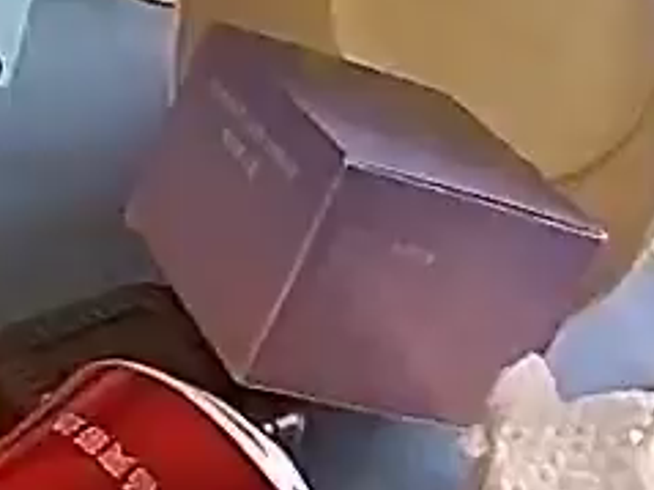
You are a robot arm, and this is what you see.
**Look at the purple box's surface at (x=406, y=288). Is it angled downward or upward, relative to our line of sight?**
down

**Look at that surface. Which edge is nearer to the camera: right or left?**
left

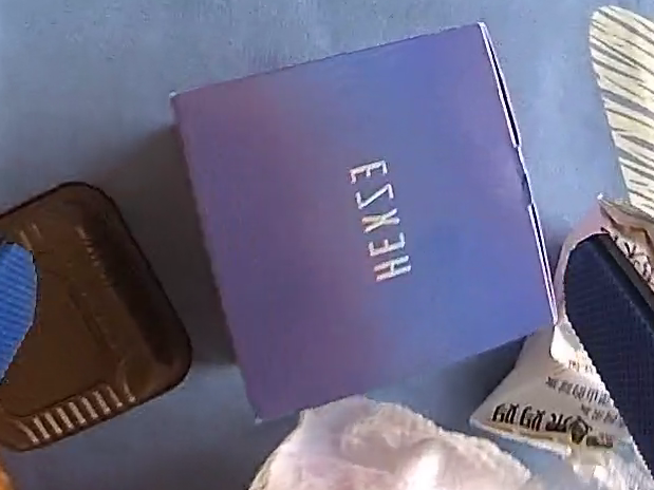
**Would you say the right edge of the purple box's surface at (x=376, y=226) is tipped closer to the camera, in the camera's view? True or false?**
false

